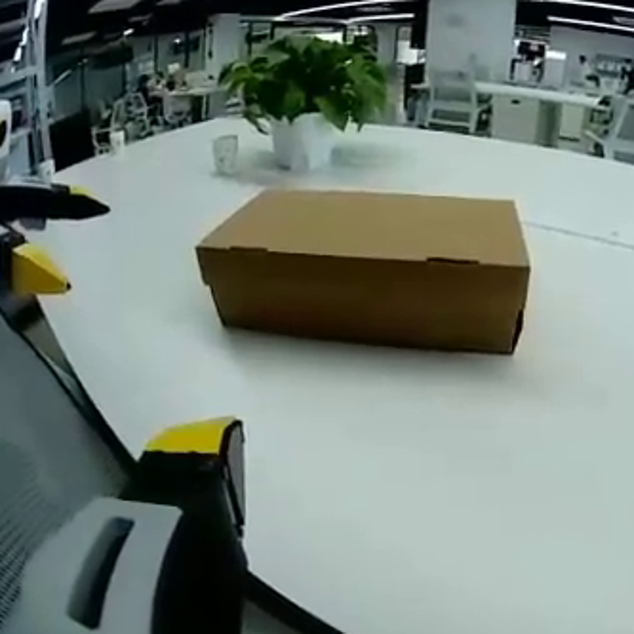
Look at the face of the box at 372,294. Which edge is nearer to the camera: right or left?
The right edge.
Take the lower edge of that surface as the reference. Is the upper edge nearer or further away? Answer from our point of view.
Nearer.
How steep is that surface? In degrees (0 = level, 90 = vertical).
88 deg.
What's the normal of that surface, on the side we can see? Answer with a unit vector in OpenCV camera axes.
x=-0.33, y=0.61, z=-0.72
